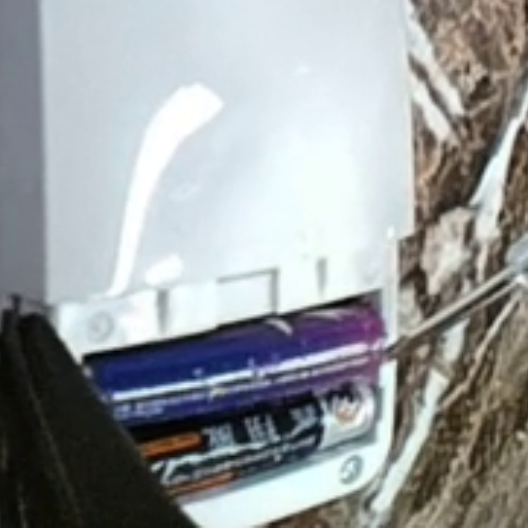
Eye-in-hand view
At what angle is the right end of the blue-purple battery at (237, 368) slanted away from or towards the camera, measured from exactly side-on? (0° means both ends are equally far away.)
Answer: Away by 37 degrees
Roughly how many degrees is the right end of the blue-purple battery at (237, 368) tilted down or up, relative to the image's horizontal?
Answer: Up by 12 degrees
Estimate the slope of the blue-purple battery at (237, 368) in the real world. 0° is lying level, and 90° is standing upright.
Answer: 1 degree
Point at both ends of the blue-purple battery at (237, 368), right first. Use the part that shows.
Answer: (384, 332) and (89, 395)
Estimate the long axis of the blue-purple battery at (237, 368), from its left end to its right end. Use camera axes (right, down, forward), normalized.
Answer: (0.78, -0.11, 0.62)
